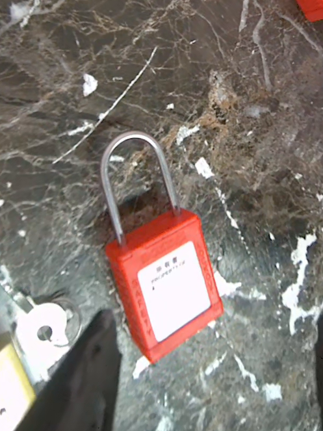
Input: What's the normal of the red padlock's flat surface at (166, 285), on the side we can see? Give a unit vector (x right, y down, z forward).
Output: (0.41, 0.19, -0.89)
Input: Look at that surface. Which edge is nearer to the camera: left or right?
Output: Left
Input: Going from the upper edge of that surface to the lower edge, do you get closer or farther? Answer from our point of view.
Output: Farther
